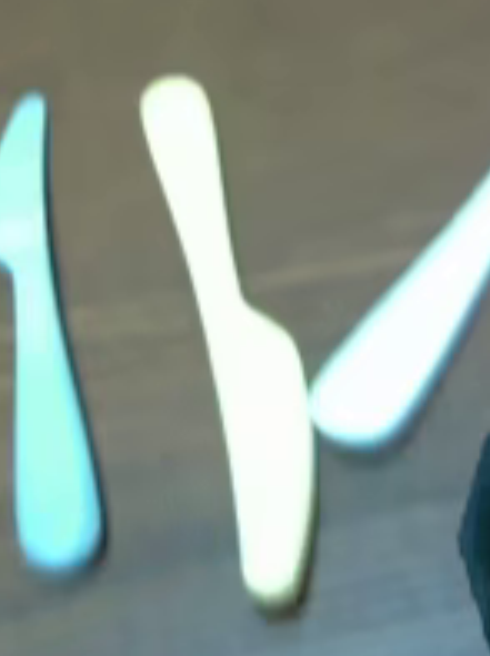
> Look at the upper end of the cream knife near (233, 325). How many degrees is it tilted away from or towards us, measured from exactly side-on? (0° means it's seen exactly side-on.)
away by 39°
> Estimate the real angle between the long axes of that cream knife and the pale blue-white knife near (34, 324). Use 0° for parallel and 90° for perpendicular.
1°
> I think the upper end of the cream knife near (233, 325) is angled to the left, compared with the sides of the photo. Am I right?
yes
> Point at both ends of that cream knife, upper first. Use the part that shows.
(161, 79) and (313, 603)
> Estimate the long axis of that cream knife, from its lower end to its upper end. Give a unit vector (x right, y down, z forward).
(-0.21, -0.78, 0.60)
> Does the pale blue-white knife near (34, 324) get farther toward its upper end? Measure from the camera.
yes
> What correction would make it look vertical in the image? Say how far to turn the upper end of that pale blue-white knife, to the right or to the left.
turn it right by 8°
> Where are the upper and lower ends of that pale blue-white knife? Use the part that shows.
(3, 98) and (68, 571)
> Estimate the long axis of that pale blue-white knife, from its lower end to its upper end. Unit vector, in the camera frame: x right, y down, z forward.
(-0.23, -0.78, 0.59)
